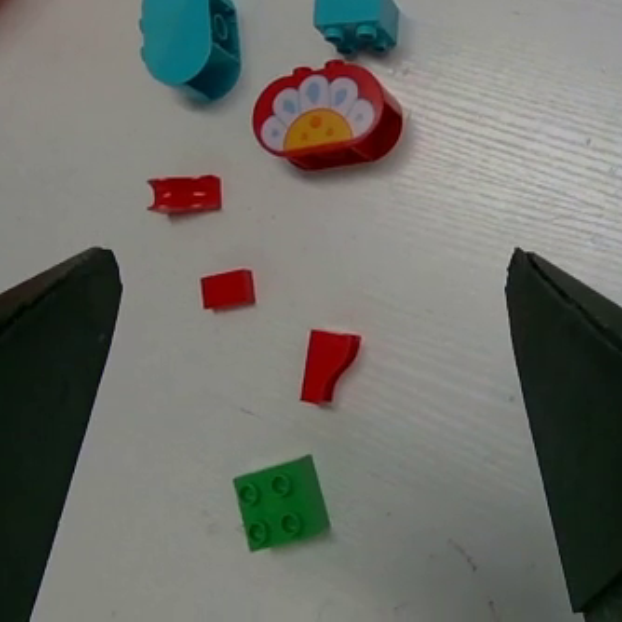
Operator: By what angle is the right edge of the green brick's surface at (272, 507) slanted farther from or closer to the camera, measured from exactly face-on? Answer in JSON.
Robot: {"direction": "closer", "degrees": 22}
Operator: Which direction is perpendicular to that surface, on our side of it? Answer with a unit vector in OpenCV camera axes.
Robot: x=-0.33, y=-0.08, z=-0.94
